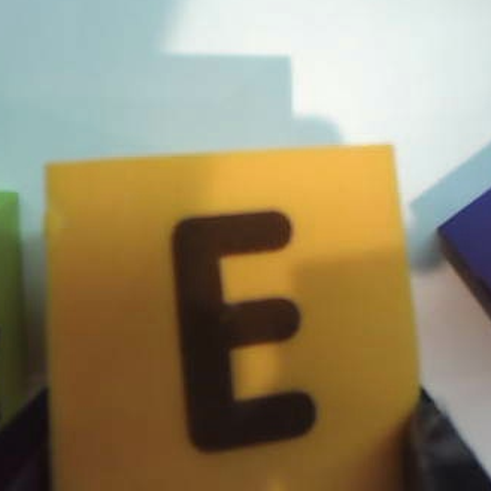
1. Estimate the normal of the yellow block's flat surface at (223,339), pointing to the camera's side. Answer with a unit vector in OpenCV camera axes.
(0.14, -0.05, -0.99)
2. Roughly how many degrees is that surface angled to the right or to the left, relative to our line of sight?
to the right by 7 degrees
